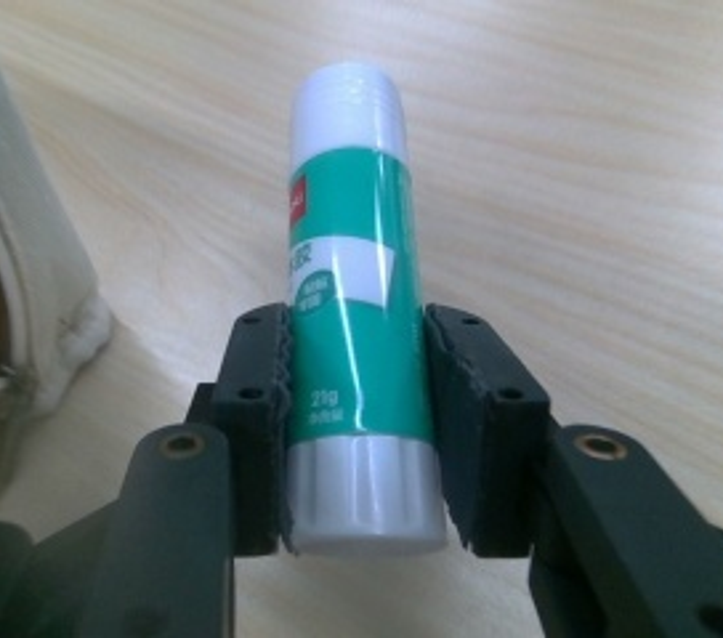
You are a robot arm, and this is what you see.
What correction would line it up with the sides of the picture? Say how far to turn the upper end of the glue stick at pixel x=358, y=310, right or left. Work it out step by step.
Ends: upper x=342, y=64; lower x=373, y=555
Result: turn it right by 4 degrees
